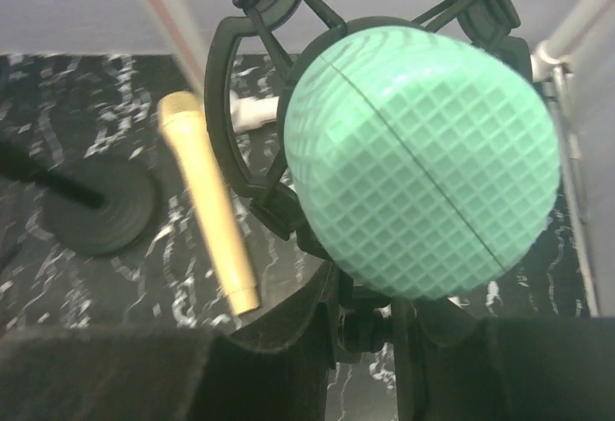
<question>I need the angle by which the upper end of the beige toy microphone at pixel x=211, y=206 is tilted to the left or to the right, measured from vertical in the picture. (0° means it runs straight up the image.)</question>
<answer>19° to the left</answer>
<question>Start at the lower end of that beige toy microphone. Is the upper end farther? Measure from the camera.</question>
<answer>yep</answer>
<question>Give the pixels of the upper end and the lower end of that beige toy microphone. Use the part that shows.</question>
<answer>x=172, y=93 and x=247, y=311</answer>
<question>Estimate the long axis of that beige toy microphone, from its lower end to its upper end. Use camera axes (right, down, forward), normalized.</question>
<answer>(-0.34, -0.93, 0.17)</answer>
